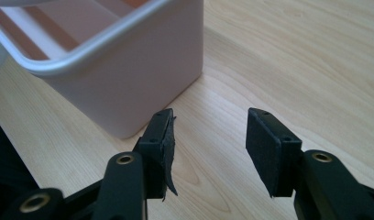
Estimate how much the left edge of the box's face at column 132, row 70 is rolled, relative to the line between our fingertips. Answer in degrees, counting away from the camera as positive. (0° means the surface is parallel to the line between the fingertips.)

-44

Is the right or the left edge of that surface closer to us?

The left edge

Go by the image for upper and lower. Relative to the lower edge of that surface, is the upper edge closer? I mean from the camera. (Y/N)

Y

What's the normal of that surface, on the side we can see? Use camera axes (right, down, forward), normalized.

(0.68, 0.64, -0.35)

